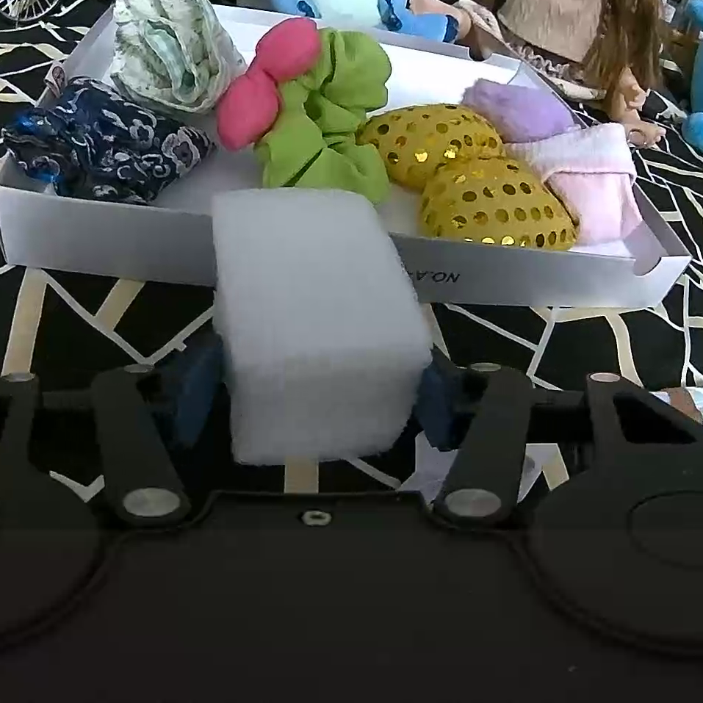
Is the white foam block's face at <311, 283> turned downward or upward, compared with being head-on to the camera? up
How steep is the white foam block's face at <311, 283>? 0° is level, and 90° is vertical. 9 degrees
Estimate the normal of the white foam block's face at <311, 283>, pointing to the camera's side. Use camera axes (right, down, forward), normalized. (0.11, -0.56, -0.82)
